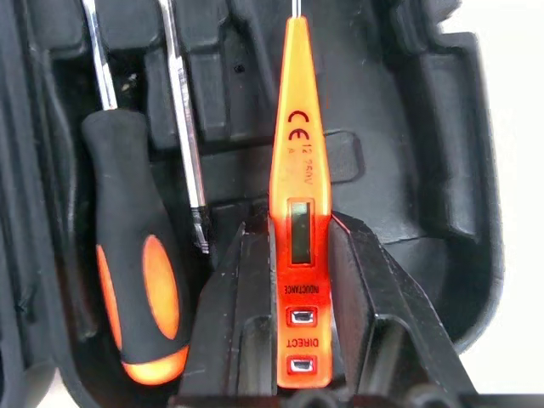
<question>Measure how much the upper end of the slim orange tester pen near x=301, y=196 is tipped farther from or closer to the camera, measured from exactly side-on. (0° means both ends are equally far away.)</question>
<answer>0 degrees</answer>
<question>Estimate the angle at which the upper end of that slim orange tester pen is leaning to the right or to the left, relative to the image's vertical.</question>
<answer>2 degrees left</answer>
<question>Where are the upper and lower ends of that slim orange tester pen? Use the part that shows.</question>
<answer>x=295, y=0 and x=306, y=388</answer>
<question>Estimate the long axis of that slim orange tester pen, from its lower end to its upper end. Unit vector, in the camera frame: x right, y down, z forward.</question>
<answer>(-0.03, -1.00, -0.02)</answer>
